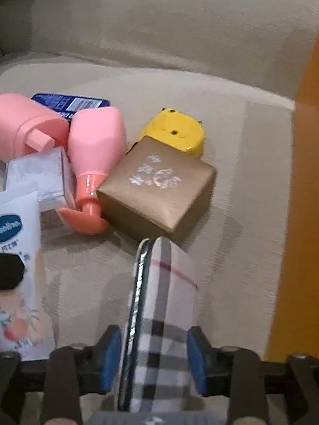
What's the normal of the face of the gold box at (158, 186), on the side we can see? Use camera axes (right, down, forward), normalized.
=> x=-0.04, y=-0.49, z=-0.87
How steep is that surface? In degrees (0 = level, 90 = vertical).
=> 6°.
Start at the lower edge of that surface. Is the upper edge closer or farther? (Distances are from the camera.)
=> Farther.
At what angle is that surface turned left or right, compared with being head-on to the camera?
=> 3° left.
